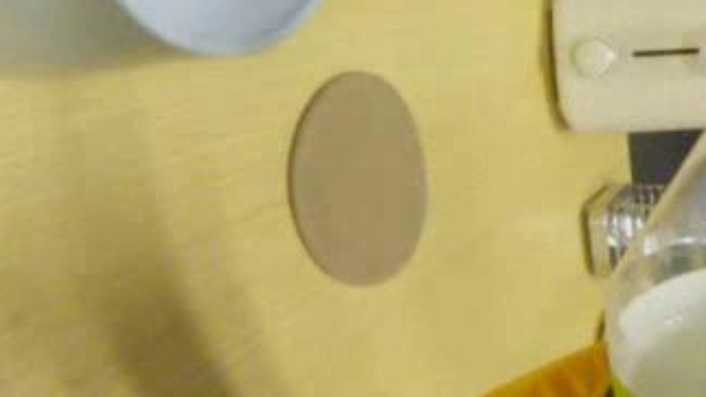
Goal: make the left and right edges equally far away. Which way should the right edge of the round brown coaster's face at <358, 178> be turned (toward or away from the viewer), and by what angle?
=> turn it 53 deg toward the viewer
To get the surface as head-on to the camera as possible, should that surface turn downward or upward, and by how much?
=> turn it 4 deg up
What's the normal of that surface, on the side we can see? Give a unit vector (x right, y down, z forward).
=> [0.79, 0.05, -0.61]
